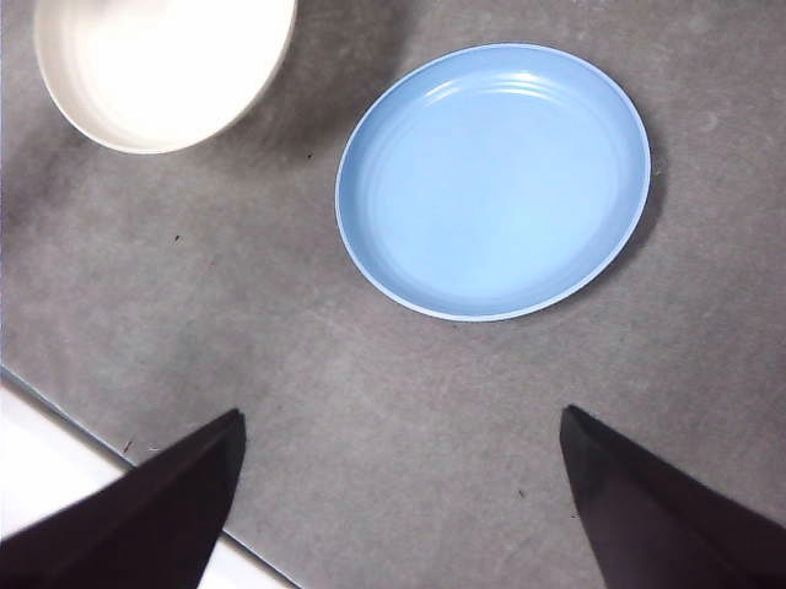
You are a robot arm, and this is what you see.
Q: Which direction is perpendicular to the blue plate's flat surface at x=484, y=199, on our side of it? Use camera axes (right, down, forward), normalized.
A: [-0.26, -0.30, -0.92]
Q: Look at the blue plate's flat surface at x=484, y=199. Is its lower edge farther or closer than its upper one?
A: Closer.
